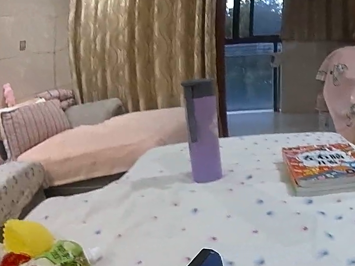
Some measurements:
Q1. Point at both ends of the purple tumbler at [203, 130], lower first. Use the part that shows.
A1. [208, 181] and [200, 79]

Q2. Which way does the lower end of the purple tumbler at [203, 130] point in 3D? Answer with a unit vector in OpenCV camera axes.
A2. (0.13, 0.97, 0.23)

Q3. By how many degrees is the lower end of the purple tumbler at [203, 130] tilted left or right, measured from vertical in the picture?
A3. Right by 5°

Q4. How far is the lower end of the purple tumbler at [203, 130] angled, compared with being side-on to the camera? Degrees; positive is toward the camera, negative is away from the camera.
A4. -14

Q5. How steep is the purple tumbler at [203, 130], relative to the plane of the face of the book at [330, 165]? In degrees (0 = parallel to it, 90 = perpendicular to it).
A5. 88°

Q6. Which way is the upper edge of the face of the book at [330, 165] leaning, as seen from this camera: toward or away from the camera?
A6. Away

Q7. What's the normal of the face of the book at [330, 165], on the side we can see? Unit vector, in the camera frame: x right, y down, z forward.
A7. (-0.13, -0.96, -0.25)

